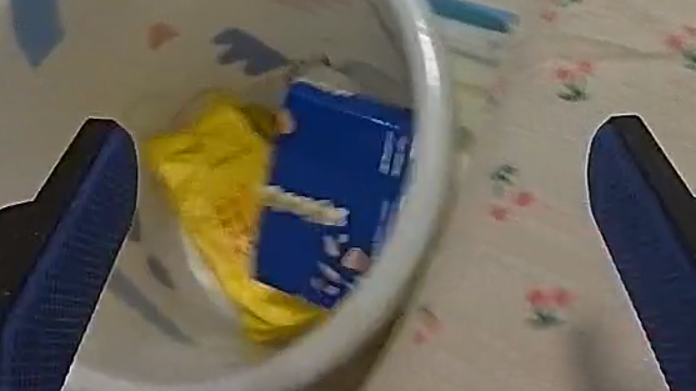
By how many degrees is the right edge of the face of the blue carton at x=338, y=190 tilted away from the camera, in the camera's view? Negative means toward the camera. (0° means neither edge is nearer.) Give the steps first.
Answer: Normal (right, down, forward): [-0.40, -0.04, -0.91]
Result: -25
